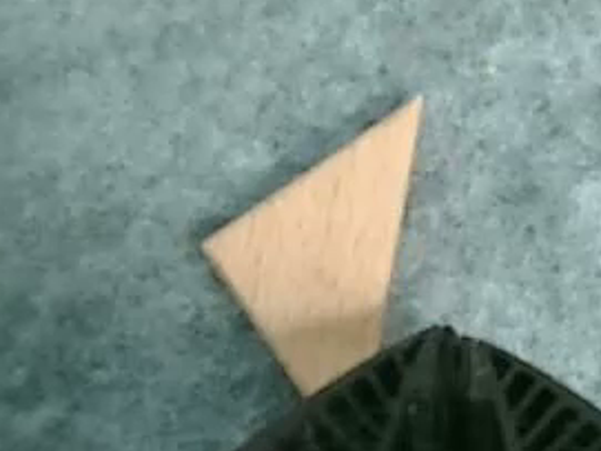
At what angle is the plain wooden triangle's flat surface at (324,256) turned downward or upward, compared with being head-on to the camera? 3° up
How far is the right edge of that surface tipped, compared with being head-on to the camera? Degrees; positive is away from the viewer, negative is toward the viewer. -6
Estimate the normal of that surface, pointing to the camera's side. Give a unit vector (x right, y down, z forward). [-0.13, -0.08, -0.99]
